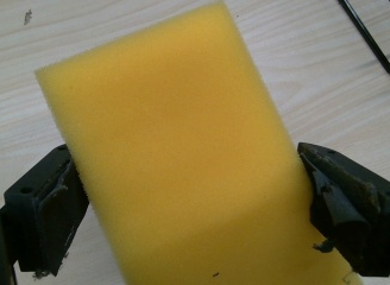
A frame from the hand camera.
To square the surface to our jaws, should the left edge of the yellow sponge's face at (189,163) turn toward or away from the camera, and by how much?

turn it away from the camera by 5 deg

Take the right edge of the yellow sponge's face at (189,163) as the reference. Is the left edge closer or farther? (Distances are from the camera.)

closer

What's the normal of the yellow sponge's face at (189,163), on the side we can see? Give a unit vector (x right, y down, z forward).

(0.19, -0.07, -0.98)

